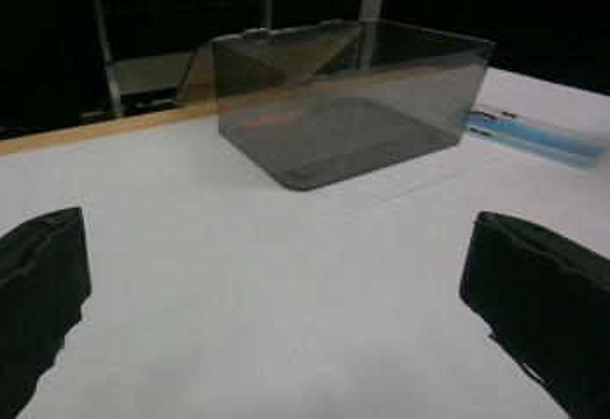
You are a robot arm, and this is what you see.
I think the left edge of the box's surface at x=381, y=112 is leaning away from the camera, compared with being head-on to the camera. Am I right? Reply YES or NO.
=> NO
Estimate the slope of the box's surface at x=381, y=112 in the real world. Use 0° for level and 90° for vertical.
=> 90 deg
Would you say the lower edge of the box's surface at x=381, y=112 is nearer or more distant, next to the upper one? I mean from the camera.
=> more distant
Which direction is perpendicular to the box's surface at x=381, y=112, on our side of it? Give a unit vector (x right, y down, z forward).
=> x=0.57, y=0.51, z=-0.65
